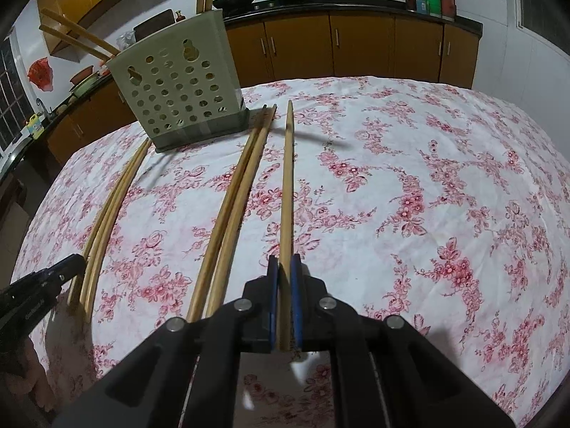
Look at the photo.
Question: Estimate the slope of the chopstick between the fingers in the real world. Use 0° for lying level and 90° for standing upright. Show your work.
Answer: Ends: upper 290,100; lower 282,351
Axis, lower to upper (right, down, forward): [0.03, -0.81, 0.58]
Up: [-0.14, -0.58, -0.80]
Result: 0°.

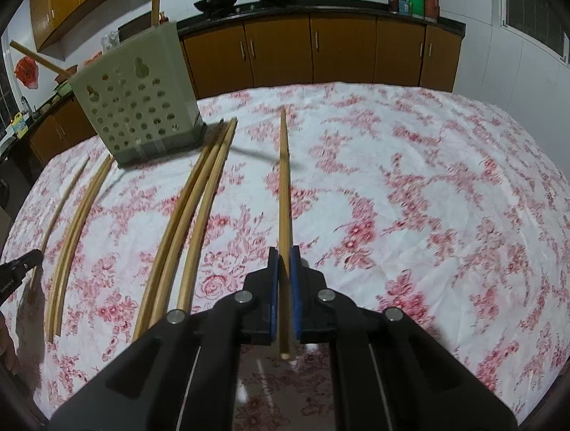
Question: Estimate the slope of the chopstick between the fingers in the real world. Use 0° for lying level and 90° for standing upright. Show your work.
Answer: Ends: upper 284,107; lower 285,359
Axis, lower to upper (right, down, forward): [0.00, -0.78, 0.63]
Up: [-0.08, -0.59, -0.80]
Result: 3°.

